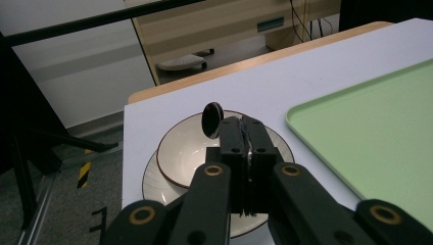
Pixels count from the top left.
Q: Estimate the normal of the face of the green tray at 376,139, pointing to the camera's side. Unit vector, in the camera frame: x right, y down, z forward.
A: (-0.16, -0.78, -0.61)
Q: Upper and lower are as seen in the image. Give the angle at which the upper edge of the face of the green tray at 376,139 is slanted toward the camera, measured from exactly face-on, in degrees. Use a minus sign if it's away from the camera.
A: -49
